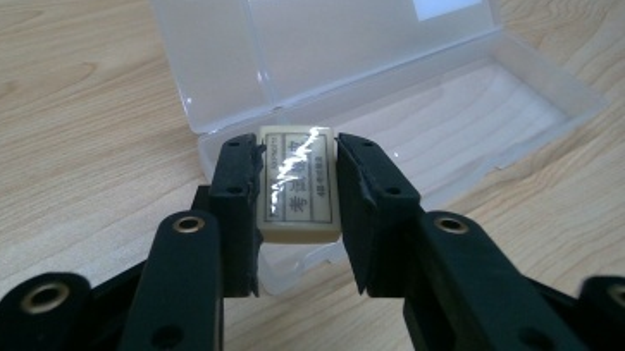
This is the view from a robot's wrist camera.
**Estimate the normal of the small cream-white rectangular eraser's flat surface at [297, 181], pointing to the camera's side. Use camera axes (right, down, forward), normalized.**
x=0.09, y=-0.49, z=-0.86

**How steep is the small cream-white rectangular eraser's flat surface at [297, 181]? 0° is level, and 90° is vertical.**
7 degrees

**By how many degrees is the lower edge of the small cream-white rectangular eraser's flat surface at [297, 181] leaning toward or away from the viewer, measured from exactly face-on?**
toward the viewer by 29 degrees

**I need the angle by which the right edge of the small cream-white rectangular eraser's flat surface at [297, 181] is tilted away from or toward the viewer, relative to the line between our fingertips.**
toward the viewer by 2 degrees

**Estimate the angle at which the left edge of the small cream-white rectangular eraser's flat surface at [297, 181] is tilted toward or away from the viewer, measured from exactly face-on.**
toward the viewer by 4 degrees

